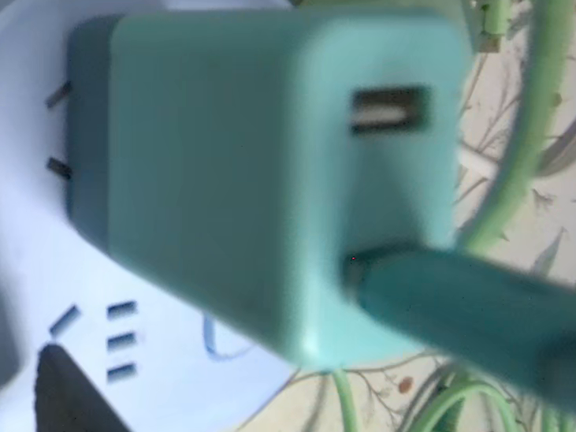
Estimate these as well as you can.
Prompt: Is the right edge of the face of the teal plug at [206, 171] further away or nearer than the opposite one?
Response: nearer

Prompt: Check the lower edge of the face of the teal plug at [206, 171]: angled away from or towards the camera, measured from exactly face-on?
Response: away

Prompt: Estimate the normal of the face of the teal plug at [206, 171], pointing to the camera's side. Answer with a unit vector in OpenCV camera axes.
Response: x=-0.62, y=0.16, z=-0.77

